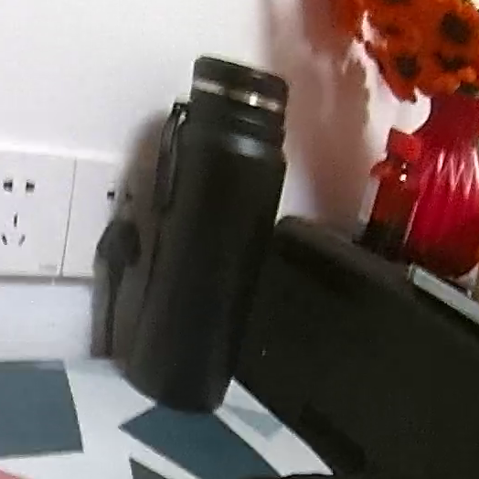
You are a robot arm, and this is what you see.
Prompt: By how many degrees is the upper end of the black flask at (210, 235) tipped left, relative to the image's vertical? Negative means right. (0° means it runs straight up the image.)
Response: -10

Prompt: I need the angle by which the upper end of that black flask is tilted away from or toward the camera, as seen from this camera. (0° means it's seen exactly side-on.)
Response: toward by 12°

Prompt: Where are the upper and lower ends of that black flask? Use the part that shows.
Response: (233, 62) and (172, 407)

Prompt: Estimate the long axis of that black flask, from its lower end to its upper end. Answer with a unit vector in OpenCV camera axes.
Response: (0.23, -0.95, -0.19)

